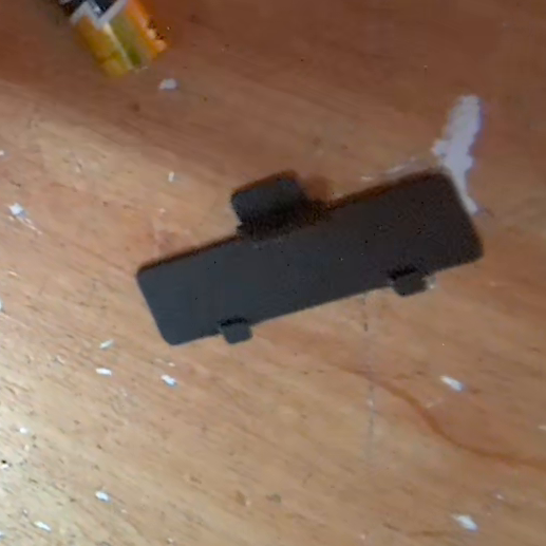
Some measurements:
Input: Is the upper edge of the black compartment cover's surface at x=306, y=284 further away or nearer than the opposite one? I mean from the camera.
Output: nearer
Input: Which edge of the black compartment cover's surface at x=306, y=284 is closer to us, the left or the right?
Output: the left edge
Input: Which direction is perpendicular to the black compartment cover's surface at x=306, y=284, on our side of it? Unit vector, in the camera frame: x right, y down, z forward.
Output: [0.30, 0.34, -0.89]
